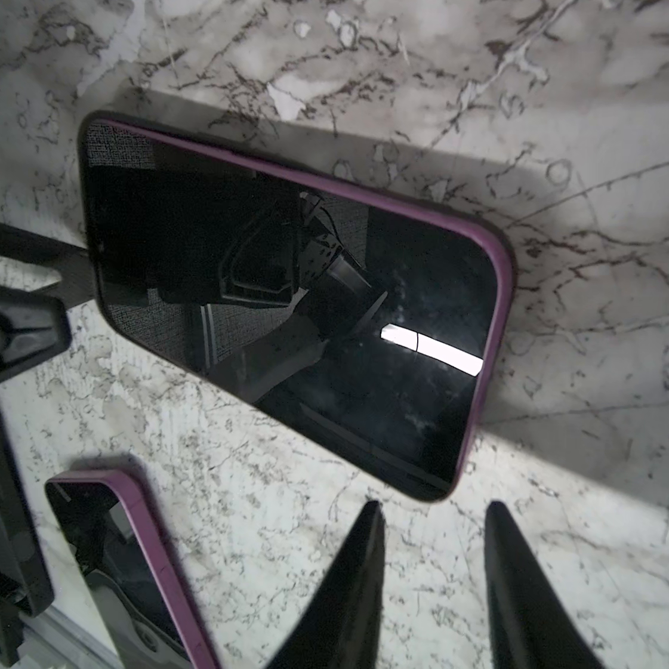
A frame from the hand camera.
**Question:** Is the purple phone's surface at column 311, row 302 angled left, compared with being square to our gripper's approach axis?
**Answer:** yep

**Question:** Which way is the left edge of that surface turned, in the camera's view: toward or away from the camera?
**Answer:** away from the camera

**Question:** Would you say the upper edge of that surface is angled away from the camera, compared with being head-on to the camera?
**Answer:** nope

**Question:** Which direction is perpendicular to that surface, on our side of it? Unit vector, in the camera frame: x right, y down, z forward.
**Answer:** [-0.56, 0.34, -0.76]

